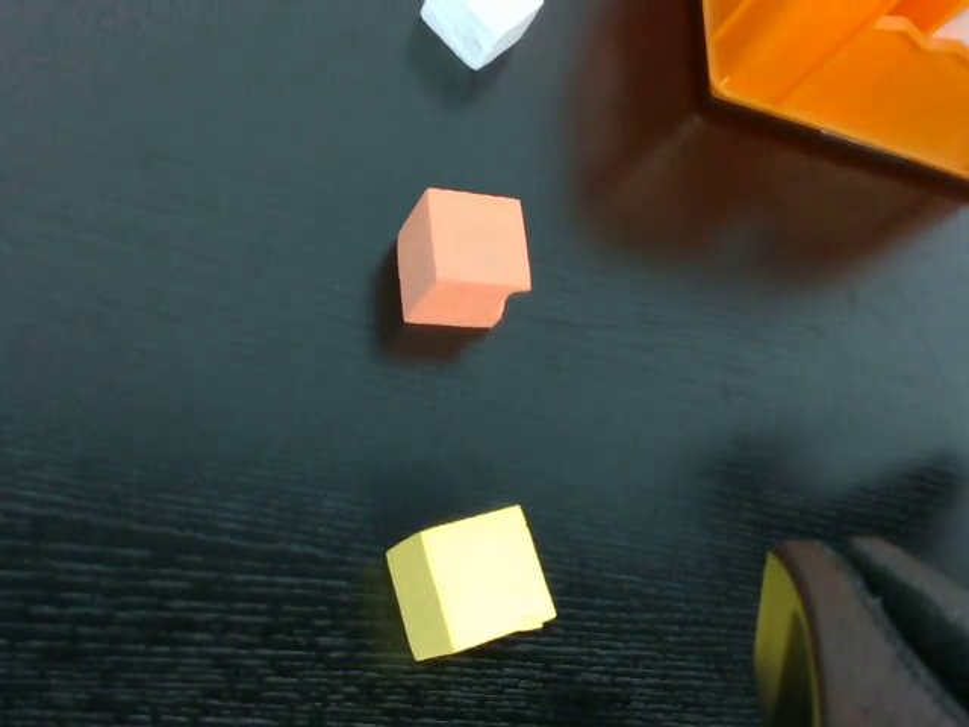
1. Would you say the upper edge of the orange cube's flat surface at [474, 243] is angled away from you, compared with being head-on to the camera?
Yes
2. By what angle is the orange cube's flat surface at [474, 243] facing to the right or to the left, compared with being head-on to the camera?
Right by 25 deg
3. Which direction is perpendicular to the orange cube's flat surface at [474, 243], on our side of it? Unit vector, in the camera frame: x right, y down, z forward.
[0.38, -0.37, -0.85]
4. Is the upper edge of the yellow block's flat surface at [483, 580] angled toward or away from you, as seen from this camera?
Away
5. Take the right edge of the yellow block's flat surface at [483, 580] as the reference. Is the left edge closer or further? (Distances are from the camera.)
Closer
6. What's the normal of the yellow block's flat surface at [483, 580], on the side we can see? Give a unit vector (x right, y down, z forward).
[0.41, -0.39, -0.82]
